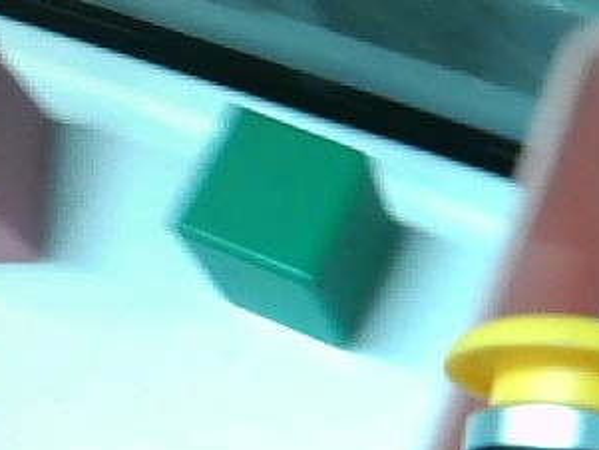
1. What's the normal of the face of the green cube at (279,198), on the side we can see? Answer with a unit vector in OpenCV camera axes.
(-0.23, -0.44, -0.87)
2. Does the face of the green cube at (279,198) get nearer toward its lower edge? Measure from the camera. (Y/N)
Y
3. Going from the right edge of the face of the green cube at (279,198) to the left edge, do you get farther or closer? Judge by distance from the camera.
farther
